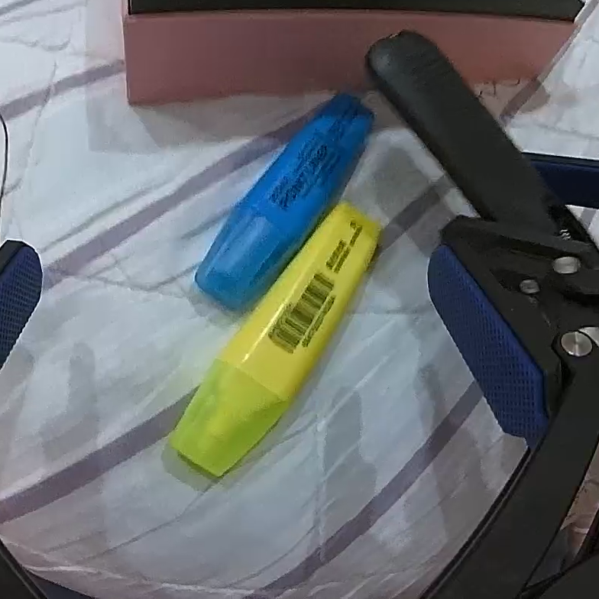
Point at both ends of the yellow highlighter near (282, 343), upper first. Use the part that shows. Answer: (362, 210) and (193, 467)
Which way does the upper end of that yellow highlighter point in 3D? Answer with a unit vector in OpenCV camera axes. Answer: (0.47, -0.77, 0.43)
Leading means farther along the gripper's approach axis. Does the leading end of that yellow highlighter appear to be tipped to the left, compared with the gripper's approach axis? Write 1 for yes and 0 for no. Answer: 0
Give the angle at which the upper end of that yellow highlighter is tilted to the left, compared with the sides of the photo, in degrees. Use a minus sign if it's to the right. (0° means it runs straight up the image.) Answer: -33
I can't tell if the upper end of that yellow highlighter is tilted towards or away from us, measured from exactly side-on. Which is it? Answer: away from us
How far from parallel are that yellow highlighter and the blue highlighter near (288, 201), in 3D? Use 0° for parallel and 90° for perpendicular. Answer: 2 degrees
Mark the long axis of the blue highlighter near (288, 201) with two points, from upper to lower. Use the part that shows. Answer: (360, 98) and (212, 301)
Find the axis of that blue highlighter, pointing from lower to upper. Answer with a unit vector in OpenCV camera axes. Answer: (0.49, -0.78, 0.39)
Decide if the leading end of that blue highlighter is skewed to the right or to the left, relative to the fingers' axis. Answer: to the right
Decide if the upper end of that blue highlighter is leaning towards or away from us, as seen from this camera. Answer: away from us
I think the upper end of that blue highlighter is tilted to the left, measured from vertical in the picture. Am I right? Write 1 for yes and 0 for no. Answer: 0
